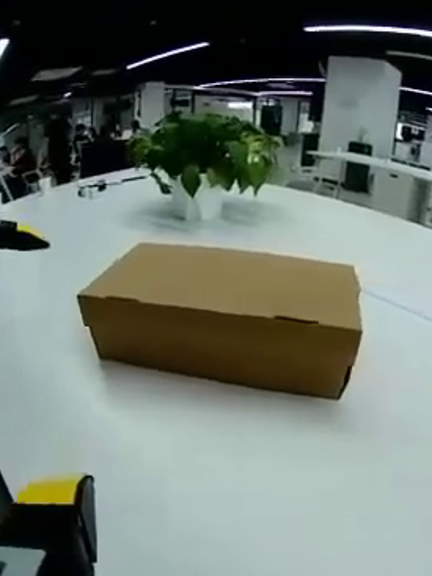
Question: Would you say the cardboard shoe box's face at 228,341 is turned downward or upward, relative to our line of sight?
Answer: down

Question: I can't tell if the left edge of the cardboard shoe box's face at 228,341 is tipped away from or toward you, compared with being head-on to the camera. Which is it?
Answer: away

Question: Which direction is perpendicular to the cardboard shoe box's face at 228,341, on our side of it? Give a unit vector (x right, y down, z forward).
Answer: (-0.29, 0.49, -0.82)

